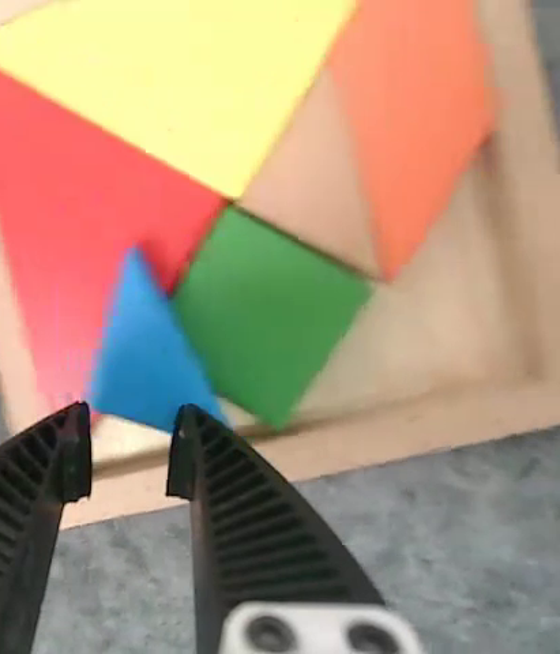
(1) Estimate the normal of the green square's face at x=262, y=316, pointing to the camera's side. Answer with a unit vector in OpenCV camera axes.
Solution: [0.06, 0.15, -0.99]
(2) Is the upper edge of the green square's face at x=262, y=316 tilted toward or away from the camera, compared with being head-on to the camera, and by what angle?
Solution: toward by 8 deg
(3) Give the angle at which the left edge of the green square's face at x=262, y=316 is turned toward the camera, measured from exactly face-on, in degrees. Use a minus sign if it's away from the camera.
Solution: 2
